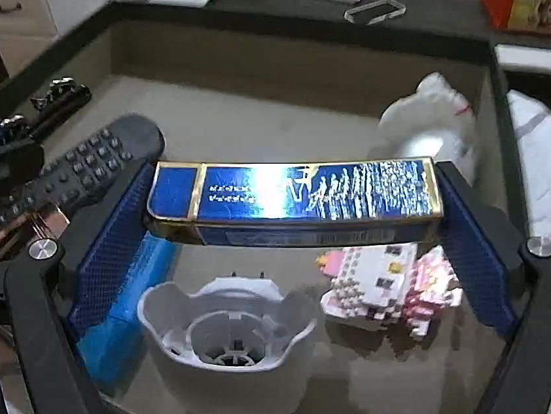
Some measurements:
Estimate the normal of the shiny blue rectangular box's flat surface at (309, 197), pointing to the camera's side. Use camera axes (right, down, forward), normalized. x=-0.06, y=-0.40, z=-0.92
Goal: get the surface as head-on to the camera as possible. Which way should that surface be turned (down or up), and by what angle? turn it down by 25°
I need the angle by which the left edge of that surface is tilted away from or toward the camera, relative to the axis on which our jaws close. away by 2°
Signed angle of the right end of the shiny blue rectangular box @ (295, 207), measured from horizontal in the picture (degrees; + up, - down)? 1
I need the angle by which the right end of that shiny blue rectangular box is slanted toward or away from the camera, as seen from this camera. toward by 2°
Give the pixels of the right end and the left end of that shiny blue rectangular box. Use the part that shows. (443, 199) and (147, 202)
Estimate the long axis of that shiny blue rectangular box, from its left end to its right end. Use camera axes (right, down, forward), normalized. x=1.00, y=0.00, z=-0.08
